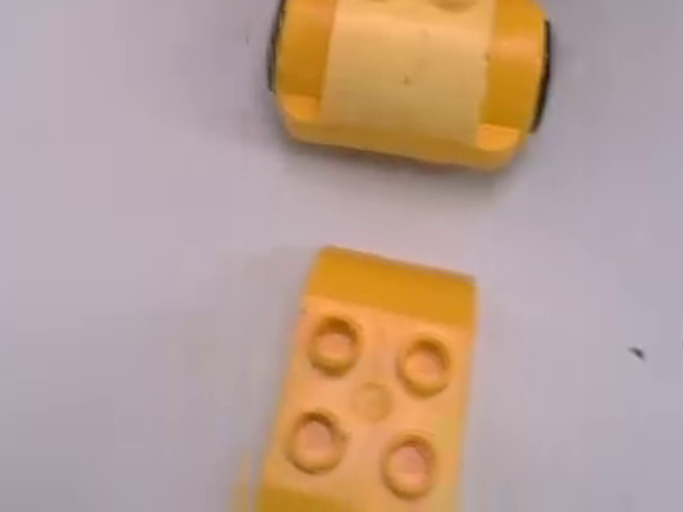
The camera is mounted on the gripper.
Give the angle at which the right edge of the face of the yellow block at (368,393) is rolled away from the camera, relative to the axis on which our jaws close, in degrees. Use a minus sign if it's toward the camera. 0
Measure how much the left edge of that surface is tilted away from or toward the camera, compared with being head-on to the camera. 4 degrees toward the camera
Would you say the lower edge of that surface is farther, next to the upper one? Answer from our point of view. no
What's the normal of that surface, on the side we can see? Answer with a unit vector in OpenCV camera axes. [0.04, -0.33, -0.94]
